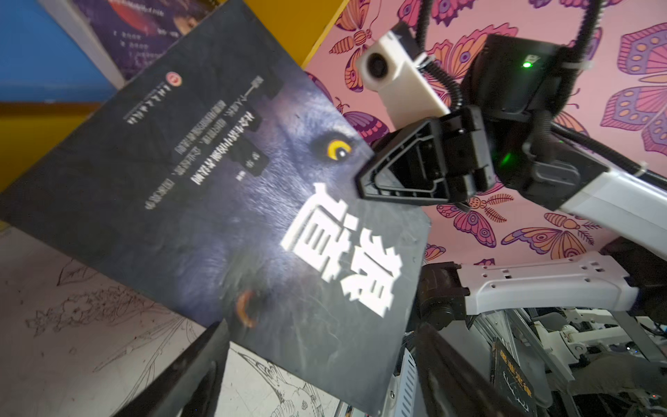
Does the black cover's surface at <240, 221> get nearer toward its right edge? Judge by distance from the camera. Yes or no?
No
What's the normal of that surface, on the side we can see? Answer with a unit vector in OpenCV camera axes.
[0.56, -0.14, -0.82]
